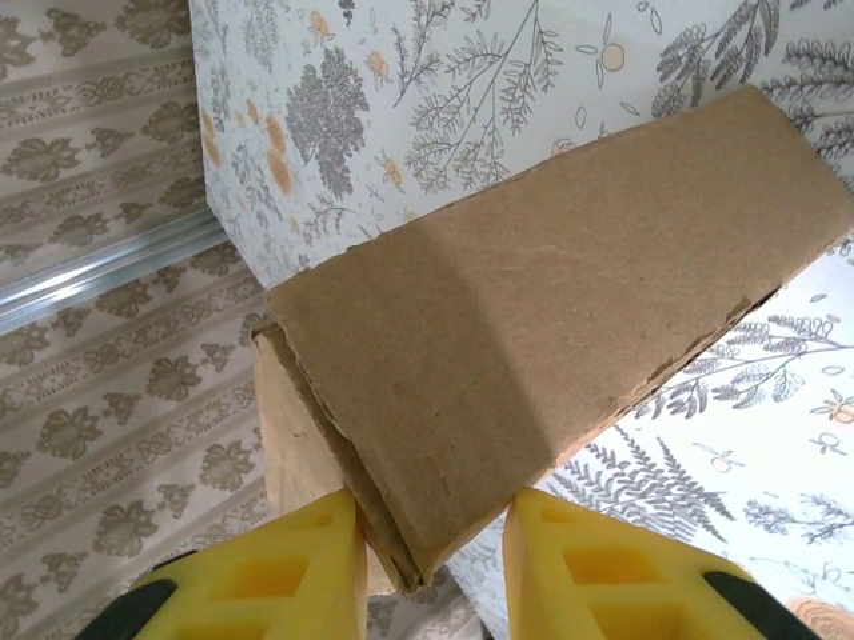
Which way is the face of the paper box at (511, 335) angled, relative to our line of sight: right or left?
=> right
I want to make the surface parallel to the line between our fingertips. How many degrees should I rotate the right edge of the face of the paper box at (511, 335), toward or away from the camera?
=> turn it toward the camera by 16 degrees
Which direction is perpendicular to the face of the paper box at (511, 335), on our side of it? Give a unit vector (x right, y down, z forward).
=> [0.27, -0.34, -0.90]
